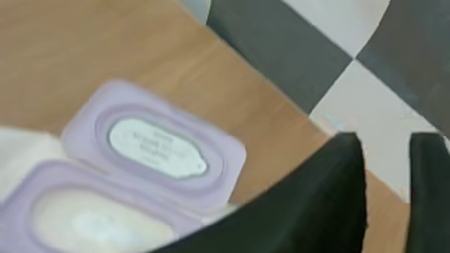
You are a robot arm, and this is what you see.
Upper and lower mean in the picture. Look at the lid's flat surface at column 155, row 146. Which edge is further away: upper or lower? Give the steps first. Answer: Normal (right, down, forward): x=0.20, y=-0.27, z=-0.94
Result: upper
